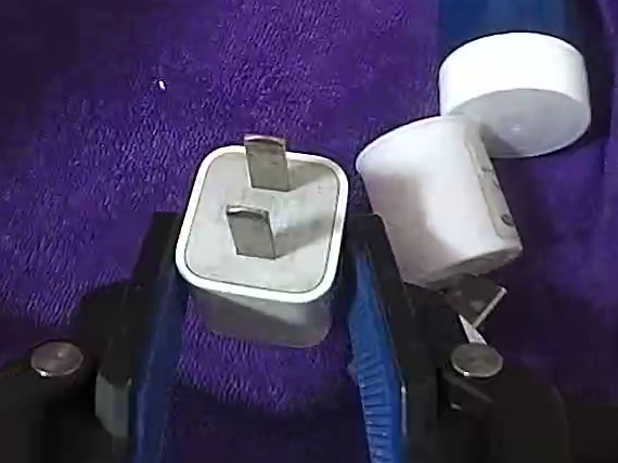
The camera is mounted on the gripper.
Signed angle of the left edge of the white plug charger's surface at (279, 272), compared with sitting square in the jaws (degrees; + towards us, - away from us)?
-3
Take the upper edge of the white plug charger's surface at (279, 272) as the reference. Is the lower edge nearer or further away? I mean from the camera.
nearer
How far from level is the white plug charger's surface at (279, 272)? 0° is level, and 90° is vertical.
5°
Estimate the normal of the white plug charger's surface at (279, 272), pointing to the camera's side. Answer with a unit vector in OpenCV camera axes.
x=0.01, y=-0.36, z=-0.93
